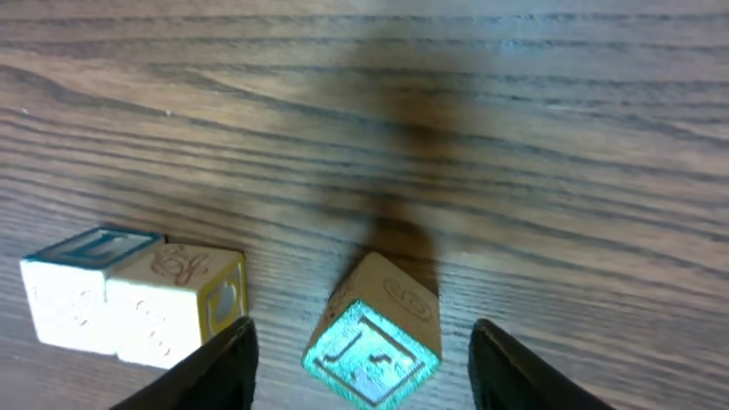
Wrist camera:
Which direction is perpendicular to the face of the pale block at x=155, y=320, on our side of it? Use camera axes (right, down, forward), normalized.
[-0.15, 0.27, -0.95]
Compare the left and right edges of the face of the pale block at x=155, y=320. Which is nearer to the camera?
Right
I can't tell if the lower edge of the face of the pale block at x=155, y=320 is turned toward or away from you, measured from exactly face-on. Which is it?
Away
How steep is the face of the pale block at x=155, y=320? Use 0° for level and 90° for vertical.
1 degree
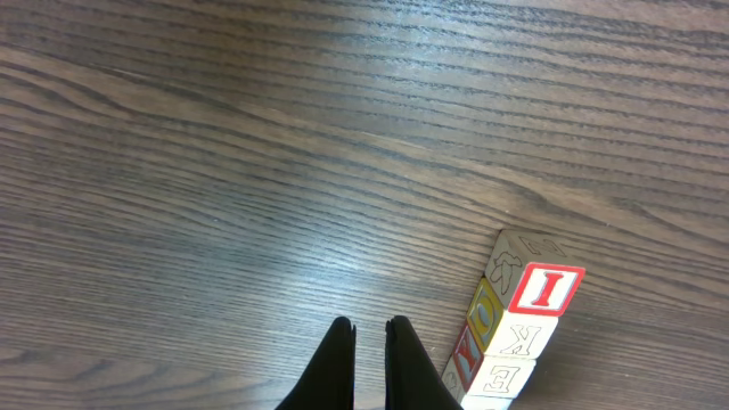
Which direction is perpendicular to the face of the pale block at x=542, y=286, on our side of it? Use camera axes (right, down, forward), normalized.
[0.07, 0.43, -0.90]
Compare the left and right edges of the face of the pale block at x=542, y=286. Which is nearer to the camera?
Left
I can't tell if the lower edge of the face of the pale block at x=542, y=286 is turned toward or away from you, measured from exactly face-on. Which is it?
Away
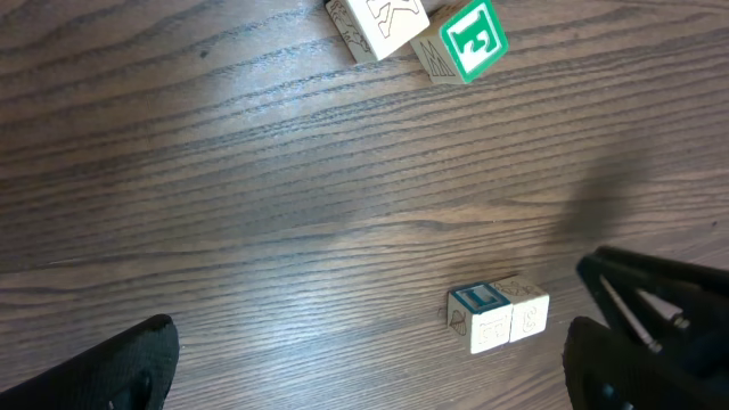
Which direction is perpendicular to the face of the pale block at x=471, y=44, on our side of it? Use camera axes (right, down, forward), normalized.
[0.34, 0.31, -0.89]
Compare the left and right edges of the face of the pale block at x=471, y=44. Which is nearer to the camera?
Left
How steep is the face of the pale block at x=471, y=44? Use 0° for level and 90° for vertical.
1 degree
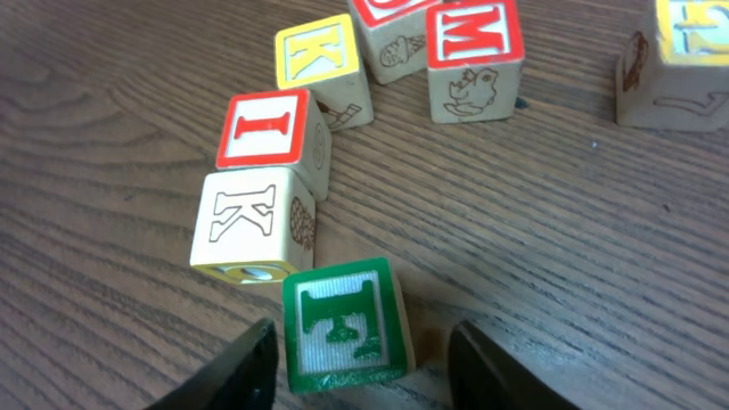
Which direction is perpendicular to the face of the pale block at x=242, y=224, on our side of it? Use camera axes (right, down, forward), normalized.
[-0.17, -0.41, -0.90]
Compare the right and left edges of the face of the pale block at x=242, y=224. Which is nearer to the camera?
Right
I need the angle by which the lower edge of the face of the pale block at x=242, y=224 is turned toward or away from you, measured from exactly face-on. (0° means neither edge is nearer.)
24 degrees toward
